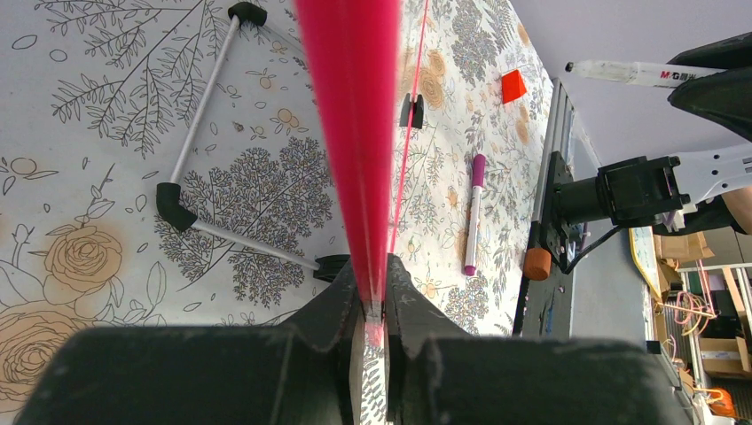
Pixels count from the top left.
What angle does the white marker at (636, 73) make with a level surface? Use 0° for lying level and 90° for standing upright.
47 degrees
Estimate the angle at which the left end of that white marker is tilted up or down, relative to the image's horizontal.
4 degrees up
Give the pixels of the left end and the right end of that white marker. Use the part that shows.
(565, 67) and (721, 78)
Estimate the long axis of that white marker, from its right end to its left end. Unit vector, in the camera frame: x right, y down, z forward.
[-0.99, -0.10, 0.09]
